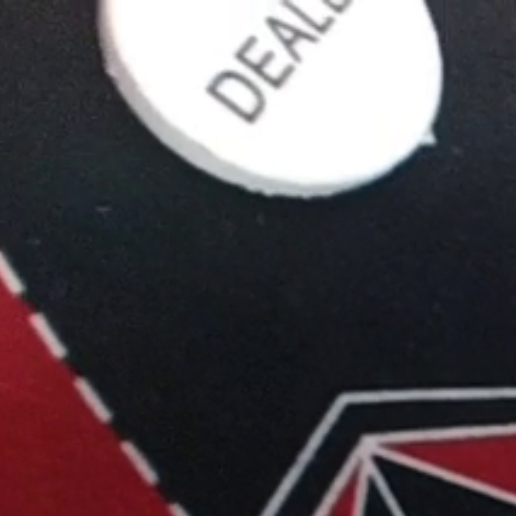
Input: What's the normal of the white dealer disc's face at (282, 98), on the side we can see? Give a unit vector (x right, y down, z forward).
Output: x=0.43, y=-0.37, z=-0.82
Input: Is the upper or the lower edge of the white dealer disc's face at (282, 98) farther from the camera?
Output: The upper edge.
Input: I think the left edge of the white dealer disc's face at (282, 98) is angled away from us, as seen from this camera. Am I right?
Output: No.
